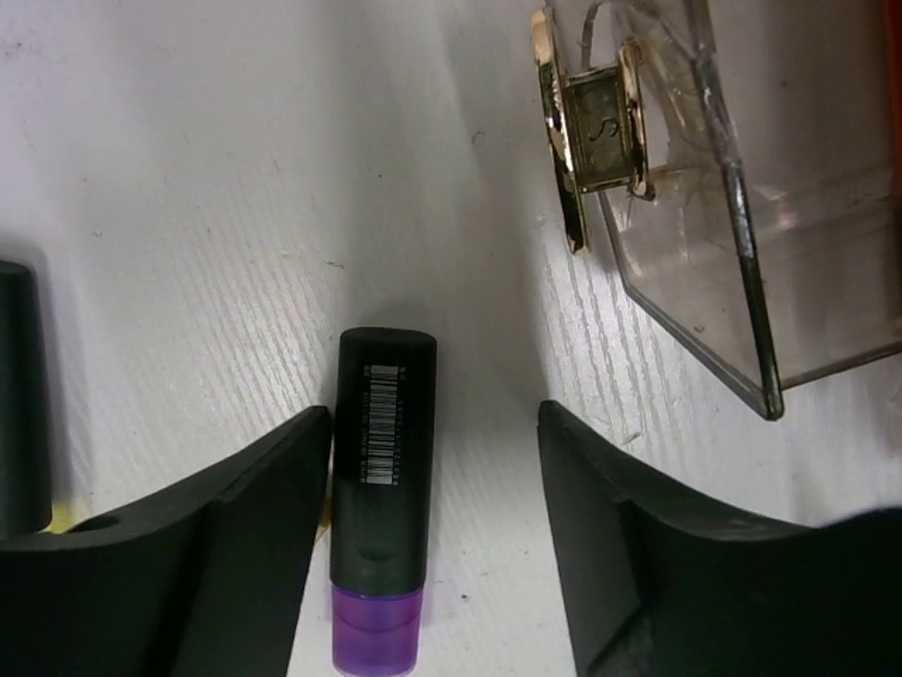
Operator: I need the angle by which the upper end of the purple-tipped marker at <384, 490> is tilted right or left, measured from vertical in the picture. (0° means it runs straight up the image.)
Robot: 4 degrees right
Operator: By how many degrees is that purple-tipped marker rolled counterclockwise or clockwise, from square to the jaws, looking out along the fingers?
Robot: 8 degrees clockwise
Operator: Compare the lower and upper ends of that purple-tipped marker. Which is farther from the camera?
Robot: Lower
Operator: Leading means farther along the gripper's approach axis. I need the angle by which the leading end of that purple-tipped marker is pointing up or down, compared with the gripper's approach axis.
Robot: 57 degrees up
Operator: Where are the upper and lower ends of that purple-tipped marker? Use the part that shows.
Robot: <396, 329> and <371, 676>
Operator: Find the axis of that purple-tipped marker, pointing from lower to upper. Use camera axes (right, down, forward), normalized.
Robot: (0.10, -0.95, -0.28)
